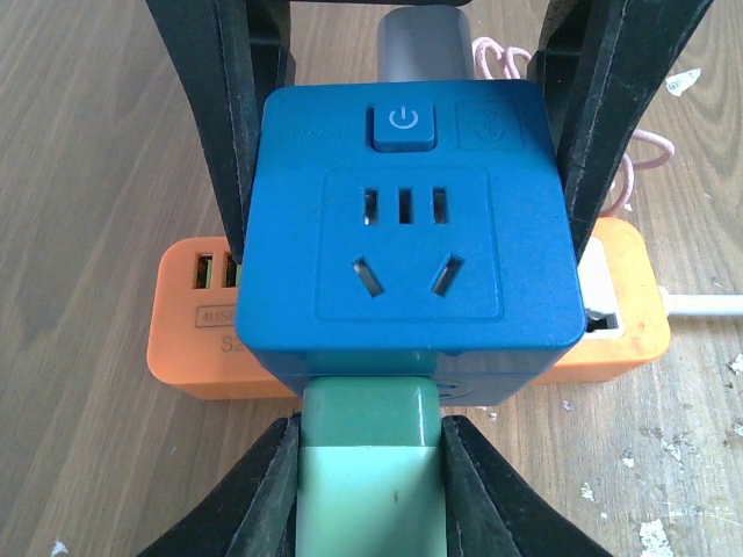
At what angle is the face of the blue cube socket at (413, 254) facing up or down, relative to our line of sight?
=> 28° up
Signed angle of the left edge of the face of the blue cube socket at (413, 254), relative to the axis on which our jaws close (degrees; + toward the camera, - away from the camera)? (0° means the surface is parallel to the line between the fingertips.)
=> -2
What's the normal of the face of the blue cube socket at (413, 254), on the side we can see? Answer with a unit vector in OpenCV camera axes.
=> [-0.04, -0.42, -0.91]
